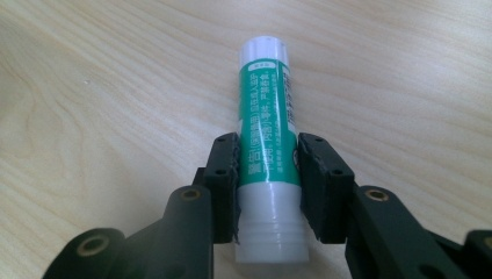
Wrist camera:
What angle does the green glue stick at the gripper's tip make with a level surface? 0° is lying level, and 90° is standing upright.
0 degrees.
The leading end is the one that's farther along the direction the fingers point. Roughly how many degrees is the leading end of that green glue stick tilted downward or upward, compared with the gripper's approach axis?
47 degrees up.
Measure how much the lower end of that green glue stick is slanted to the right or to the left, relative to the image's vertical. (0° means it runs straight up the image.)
1 degree right.
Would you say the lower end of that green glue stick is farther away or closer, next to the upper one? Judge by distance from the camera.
Closer.
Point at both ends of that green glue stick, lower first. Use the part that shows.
[270, 263] and [265, 36]
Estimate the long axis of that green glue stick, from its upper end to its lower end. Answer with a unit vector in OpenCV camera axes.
x=-0.02, y=0.91, z=-0.42
